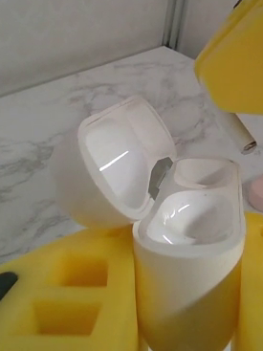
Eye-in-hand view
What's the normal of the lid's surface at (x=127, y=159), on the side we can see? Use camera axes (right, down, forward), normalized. x=0.79, y=-0.46, z=-0.40
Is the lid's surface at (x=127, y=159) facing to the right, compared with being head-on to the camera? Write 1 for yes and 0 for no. 1
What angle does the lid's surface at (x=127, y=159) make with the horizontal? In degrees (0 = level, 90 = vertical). 47°
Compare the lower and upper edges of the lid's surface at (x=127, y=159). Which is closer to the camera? the lower edge
